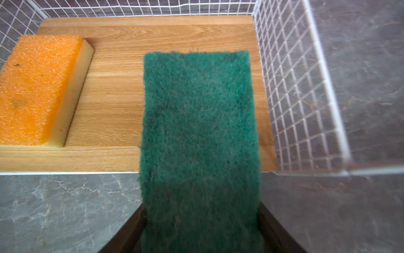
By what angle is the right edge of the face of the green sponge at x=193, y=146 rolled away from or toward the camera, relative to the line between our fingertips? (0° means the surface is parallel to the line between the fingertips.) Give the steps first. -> Normal (right, down, forward): [0.00, -0.20, -0.98]
Line between the fingertips: [1.00, 0.00, 0.03]
Result: 2 degrees toward.
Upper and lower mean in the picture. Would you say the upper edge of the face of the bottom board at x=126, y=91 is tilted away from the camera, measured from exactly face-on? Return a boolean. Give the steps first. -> Normal (right, down, forward): [0.00, -0.31, -0.95]
Result: True
